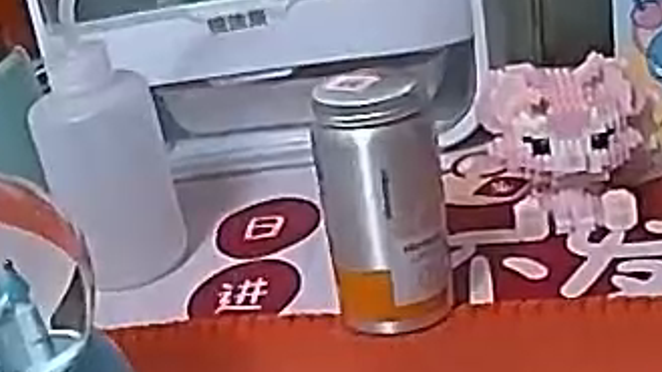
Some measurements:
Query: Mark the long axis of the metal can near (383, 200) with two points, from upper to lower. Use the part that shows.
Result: (366, 68) and (401, 332)
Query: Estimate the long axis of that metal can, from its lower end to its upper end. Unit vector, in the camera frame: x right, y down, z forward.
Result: (-0.15, -0.93, -0.34)
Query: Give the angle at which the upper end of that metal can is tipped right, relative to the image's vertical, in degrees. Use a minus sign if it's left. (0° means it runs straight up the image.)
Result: -8
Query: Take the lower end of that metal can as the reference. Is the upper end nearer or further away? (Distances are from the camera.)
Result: Nearer
